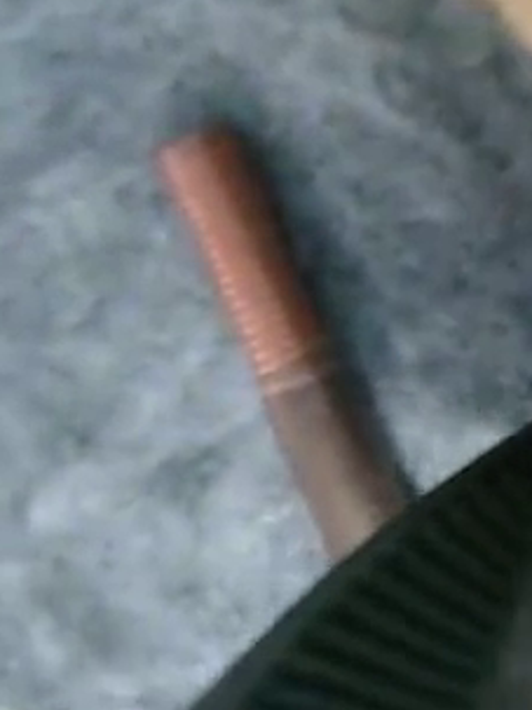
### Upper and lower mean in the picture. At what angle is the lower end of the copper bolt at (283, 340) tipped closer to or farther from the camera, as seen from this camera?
farther by 6°

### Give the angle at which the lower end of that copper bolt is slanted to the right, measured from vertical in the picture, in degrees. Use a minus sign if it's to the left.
24

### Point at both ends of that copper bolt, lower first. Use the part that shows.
(371, 542) and (192, 134)

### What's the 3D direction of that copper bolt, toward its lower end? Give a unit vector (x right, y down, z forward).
x=0.39, y=0.91, z=0.11

